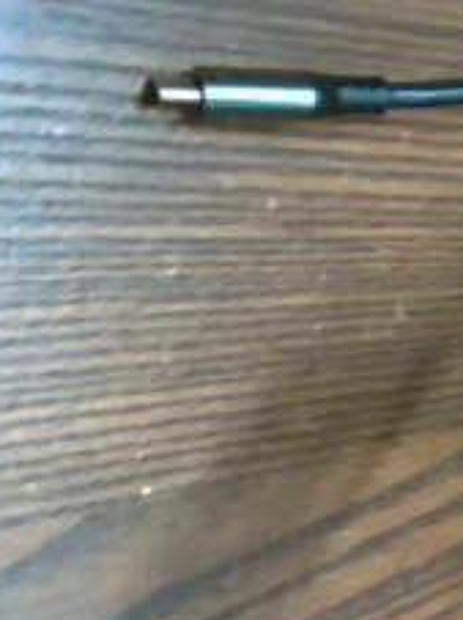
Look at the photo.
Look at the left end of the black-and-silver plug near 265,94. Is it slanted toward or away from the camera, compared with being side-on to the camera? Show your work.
Ends: left 140,91; right 384,96
Axis, right to left (right, down, forward): x=-0.91, y=0.13, z=-0.40
Result: toward
